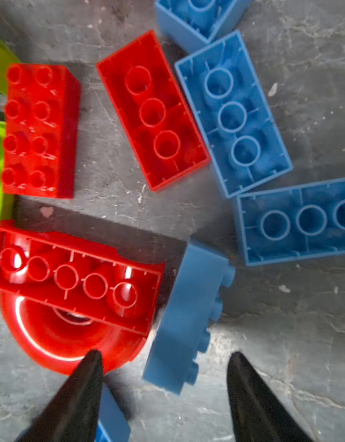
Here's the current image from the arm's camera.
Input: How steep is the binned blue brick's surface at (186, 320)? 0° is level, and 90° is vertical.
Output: 1°.
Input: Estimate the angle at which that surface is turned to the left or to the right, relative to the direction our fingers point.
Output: To the left by 8°.
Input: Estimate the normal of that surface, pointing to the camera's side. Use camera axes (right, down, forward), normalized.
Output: (-0.09, 0.04, -1.00)
